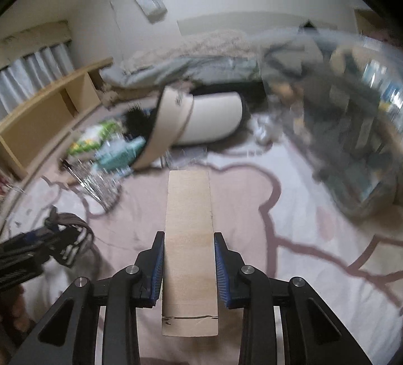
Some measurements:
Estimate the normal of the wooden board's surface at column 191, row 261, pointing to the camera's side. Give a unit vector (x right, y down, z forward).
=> x=0.04, y=-0.62, z=-0.78
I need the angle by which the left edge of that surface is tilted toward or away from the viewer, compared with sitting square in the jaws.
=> 1° away from the viewer.
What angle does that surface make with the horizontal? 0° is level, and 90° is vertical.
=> 16°.
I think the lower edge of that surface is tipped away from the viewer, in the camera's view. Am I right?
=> Nope.
